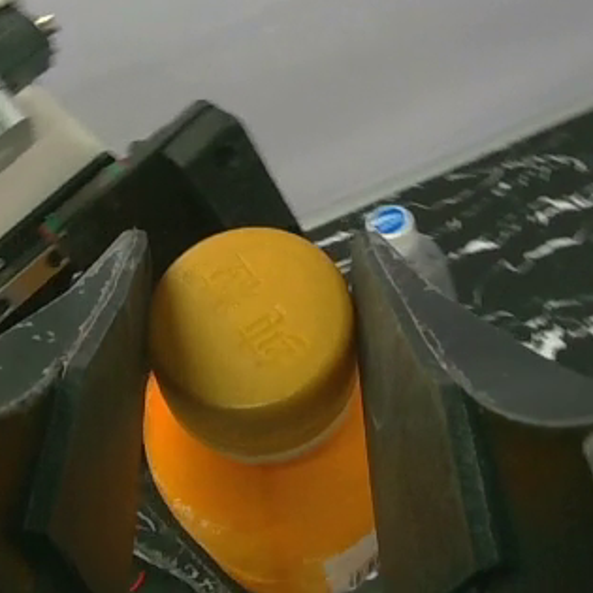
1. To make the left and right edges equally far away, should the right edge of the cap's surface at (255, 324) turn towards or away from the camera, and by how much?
Turn it away from the camera by 7 deg.
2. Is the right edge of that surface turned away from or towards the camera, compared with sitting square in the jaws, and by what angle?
Towards by 5 deg.
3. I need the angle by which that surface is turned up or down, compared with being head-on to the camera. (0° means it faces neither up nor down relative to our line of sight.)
Up by 24 deg.
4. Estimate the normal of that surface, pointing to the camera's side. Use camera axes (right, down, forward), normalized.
[-0.06, -0.43, -0.90]
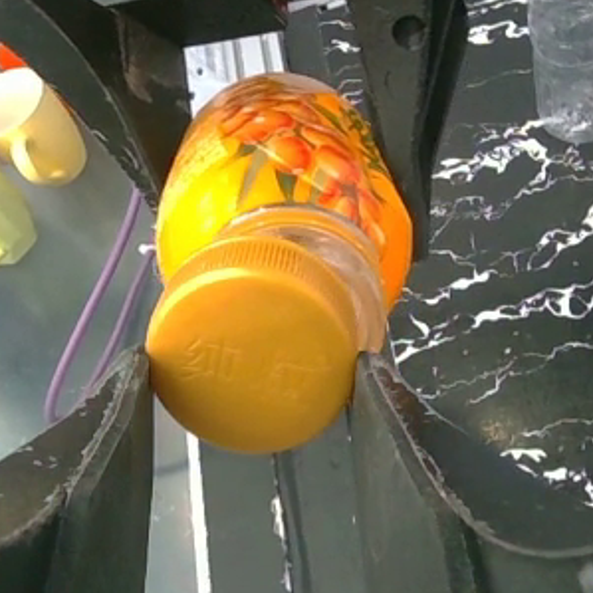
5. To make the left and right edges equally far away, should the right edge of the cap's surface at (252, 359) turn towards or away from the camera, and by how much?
Turn it away from the camera by 5 deg.
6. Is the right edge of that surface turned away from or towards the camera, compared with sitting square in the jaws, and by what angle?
Towards by 4 deg.
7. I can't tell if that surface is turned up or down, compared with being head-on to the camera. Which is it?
Down.
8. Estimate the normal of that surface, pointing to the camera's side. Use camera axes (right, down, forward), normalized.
[-0.03, 0.33, -0.95]
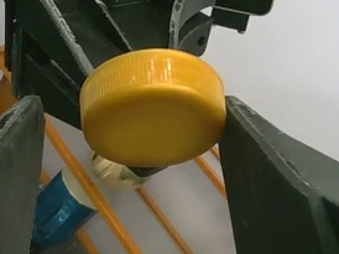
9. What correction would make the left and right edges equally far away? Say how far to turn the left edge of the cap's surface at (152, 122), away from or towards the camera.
Turn it away from the camera by 1 deg.
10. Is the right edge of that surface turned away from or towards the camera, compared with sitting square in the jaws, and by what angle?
Towards by 1 deg.
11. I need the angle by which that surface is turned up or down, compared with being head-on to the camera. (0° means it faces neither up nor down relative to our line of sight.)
Down by 45 deg.
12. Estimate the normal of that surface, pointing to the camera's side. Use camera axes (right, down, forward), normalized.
[0.04, 0.72, -0.69]
